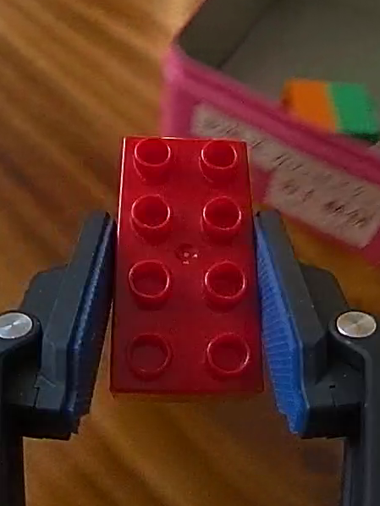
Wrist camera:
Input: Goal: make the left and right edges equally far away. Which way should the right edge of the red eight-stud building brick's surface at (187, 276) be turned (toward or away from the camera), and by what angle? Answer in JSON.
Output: {"turn": "toward", "degrees": 4}
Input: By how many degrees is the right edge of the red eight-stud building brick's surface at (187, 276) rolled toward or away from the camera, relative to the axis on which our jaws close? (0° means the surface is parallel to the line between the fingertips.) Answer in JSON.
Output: {"direction": "away", "degrees": 2}
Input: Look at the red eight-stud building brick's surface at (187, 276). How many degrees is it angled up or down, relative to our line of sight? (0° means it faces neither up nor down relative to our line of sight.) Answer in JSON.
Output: {"direction": "up", "degrees": 20}
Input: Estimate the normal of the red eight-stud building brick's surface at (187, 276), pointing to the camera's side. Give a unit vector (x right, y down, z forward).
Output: [0.07, -0.38, -0.92]
